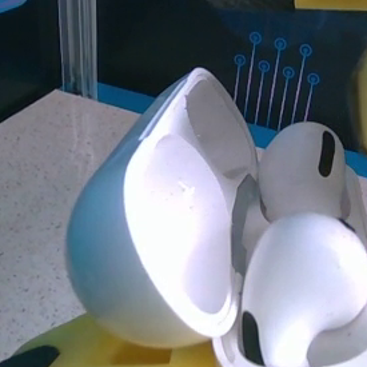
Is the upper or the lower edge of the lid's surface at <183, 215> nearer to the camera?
Lower.
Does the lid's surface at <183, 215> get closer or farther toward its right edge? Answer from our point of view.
Farther.
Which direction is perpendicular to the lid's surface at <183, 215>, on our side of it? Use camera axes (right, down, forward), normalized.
x=0.79, y=-0.46, z=-0.41
